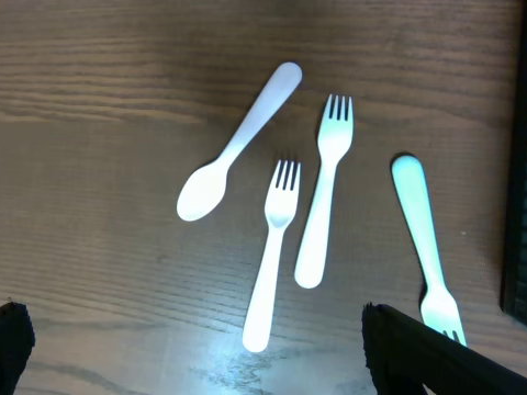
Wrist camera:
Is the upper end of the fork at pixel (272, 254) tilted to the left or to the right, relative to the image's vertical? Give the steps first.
Ends: upper (290, 161); lower (252, 351)
Result: right
